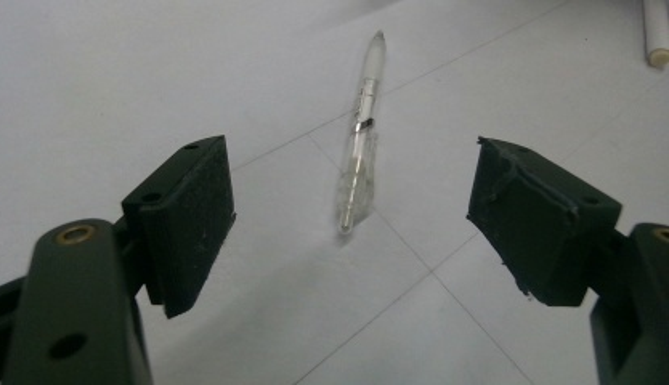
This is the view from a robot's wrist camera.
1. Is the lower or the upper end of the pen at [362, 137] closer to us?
lower
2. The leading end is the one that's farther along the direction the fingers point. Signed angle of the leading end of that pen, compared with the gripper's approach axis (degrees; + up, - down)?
40
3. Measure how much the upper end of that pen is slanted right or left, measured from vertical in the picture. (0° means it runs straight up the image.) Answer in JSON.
{"direction": "right", "degrees": 7}
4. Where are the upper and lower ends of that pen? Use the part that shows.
[376, 30] and [349, 234]
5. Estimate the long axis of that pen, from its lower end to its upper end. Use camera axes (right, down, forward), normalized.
[0.14, -0.83, 0.53]
